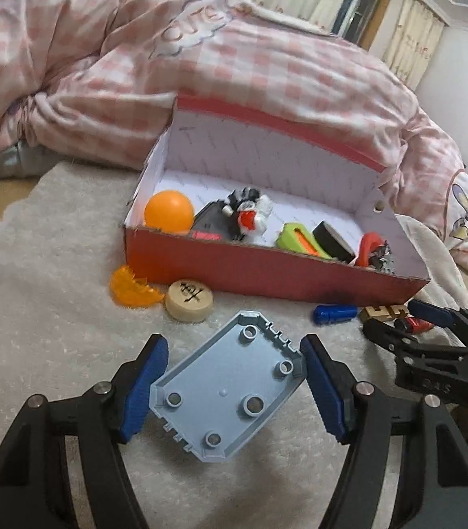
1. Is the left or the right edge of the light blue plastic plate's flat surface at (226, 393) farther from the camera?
Right
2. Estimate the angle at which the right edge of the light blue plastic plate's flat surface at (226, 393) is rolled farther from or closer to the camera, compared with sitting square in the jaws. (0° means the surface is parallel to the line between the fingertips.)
Farther by 9 deg
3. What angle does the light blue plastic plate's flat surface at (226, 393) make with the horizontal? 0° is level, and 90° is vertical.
8 deg
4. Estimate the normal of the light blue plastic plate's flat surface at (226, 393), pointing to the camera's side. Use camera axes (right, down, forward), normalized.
(0.17, -0.62, -0.77)
